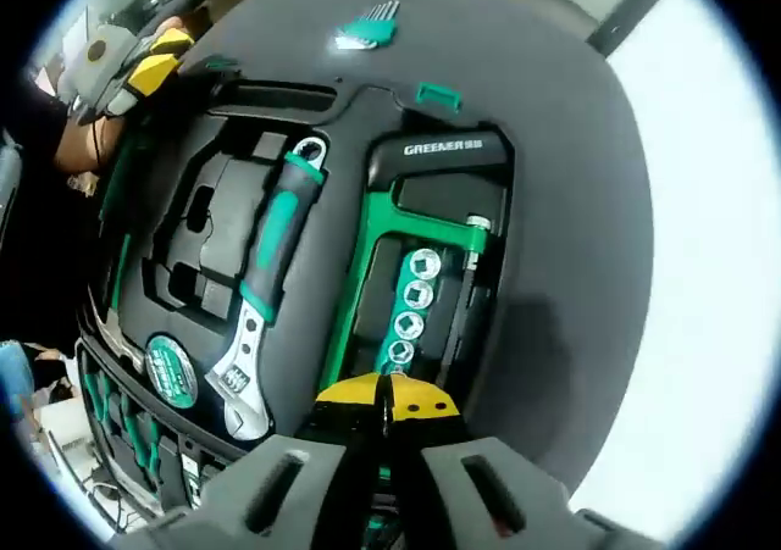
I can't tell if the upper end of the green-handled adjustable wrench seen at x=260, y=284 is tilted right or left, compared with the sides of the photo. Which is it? Right.
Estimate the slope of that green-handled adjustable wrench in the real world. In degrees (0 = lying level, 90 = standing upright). 1 degree.
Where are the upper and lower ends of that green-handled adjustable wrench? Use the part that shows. x=317, y=137 and x=232, y=438
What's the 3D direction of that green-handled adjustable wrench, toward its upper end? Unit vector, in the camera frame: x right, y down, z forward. x=0.30, y=-0.95, z=0.05
